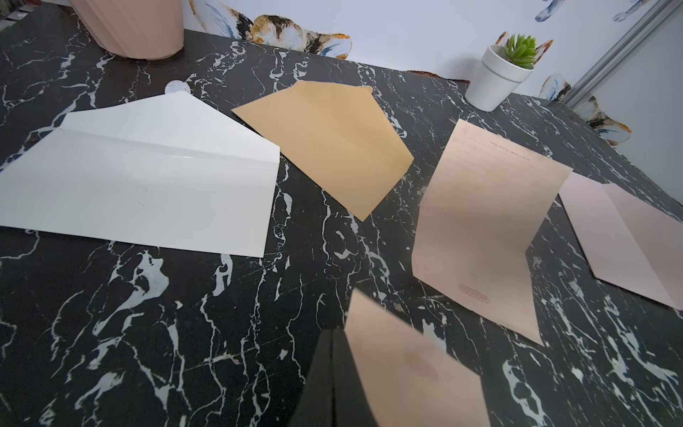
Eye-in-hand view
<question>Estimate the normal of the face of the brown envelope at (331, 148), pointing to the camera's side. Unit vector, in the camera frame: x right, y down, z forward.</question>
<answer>x=0.23, y=-0.54, z=-0.81</answer>
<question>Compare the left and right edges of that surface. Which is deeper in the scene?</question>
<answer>the right edge</answer>
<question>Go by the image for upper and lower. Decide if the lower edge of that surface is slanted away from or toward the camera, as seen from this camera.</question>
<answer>toward the camera</answer>
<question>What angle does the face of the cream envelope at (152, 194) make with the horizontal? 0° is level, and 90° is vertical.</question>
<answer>2°</answer>
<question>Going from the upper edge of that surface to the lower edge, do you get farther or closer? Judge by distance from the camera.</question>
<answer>closer</answer>
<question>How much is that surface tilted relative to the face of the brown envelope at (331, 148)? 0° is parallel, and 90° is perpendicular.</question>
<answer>2°</answer>
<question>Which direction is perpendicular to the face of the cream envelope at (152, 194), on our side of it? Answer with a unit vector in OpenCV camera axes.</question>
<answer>x=0.25, y=-0.53, z=-0.81</answer>
